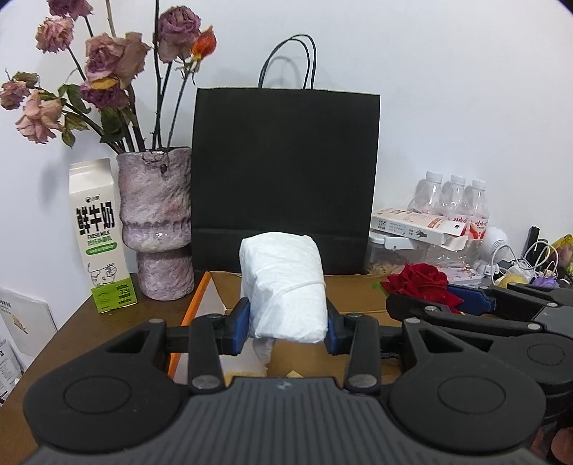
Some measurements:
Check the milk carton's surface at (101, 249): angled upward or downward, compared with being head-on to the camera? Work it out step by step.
Normal (right, down, forward): x=0.65, y=0.26, z=-0.72
Result: Downward

